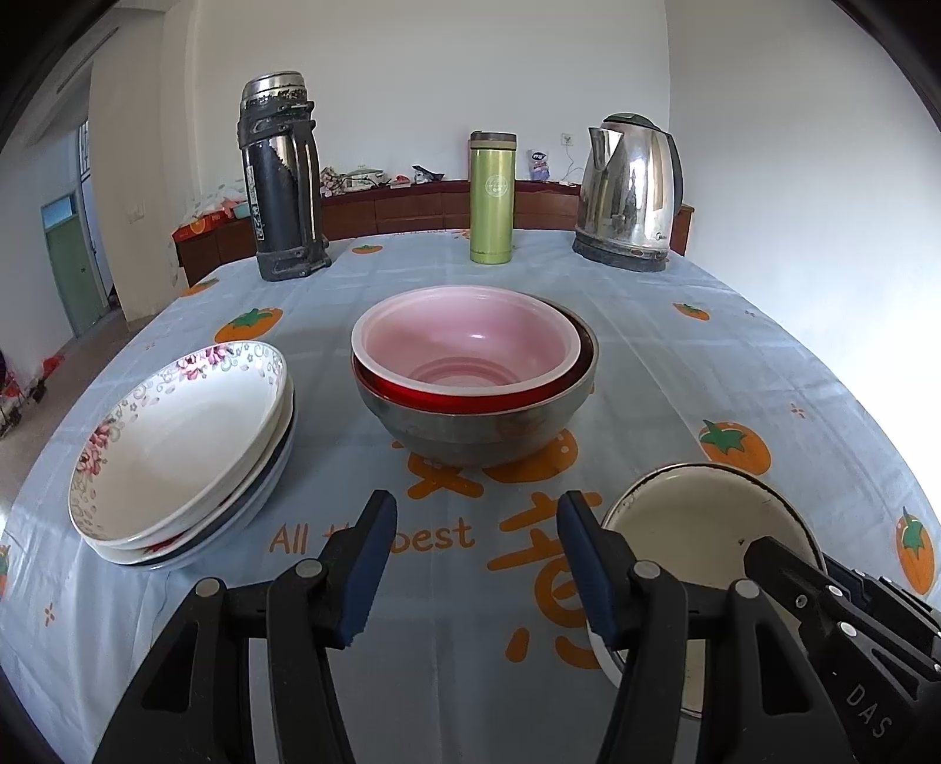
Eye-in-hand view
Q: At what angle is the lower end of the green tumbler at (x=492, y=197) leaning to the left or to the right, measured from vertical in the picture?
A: Left by 2°.
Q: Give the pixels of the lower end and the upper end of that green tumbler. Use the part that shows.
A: (x=490, y=263) and (x=494, y=132)
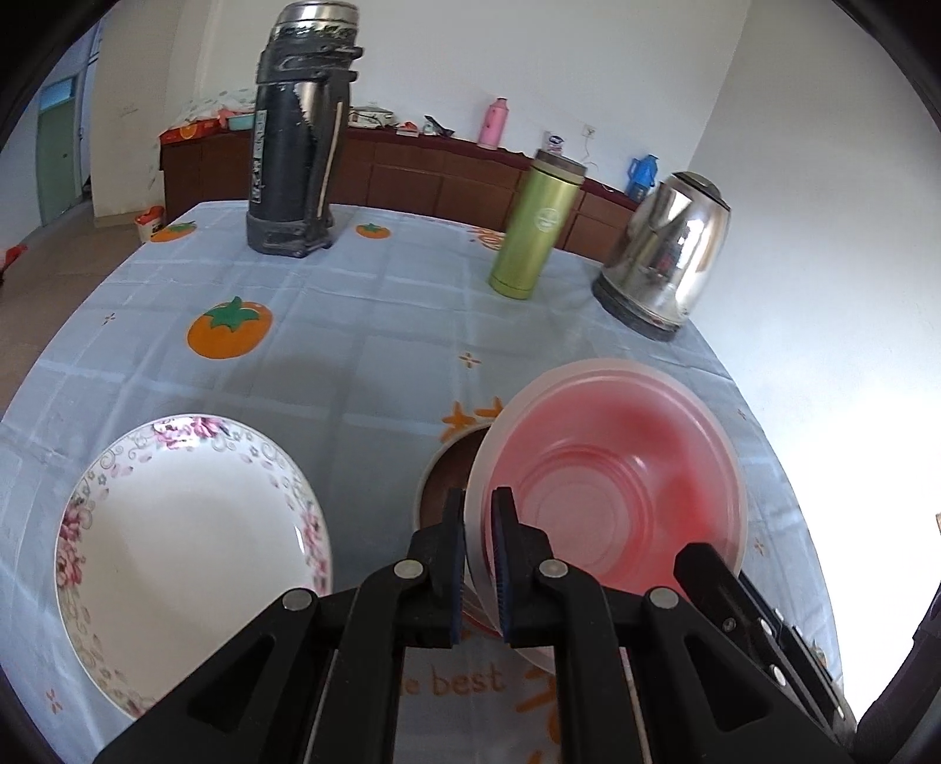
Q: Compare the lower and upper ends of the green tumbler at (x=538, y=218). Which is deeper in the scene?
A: Lower.
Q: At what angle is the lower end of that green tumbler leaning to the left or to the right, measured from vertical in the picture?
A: Left by 21°.
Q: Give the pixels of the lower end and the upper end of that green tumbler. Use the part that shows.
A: (x=508, y=298) and (x=568, y=140)
